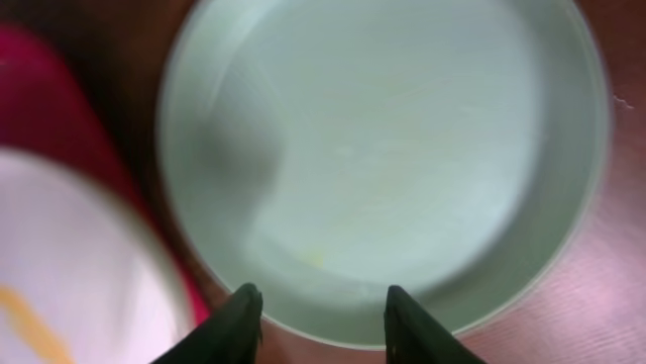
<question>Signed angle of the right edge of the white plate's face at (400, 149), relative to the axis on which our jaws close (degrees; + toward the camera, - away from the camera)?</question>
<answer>7</answer>
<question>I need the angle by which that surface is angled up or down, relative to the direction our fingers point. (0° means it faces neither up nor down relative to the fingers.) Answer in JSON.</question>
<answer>{"direction": "up", "degrees": 16}</answer>
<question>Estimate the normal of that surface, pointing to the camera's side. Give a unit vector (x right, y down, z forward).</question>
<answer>x=-0.12, y=0.15, z=-0.98</answer>
